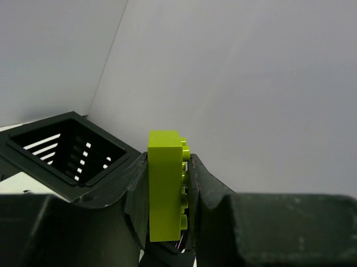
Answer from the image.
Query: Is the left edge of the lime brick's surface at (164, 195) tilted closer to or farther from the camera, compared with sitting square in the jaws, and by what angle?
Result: 4 degrees closer to the camera.
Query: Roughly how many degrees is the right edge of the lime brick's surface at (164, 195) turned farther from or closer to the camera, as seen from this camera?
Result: 0 degrees.
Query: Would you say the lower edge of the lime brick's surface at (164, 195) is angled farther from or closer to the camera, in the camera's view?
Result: Farther from the camera.
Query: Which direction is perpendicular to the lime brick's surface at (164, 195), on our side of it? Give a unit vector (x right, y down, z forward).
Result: [0.06, 0.24, -0.97]
